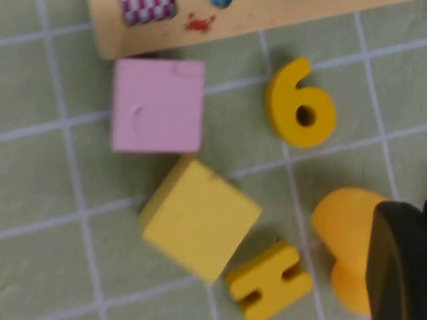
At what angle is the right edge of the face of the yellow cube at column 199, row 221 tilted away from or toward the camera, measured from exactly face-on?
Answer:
8° away from the camera
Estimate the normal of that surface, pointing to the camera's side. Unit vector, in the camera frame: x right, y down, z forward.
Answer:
(0.16, 0.02, -0.99)
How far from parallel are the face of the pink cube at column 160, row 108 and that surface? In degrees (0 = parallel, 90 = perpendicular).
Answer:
2°
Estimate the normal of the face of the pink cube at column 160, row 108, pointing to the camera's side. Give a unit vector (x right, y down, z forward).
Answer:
(0.16, 0.05, -0.99)
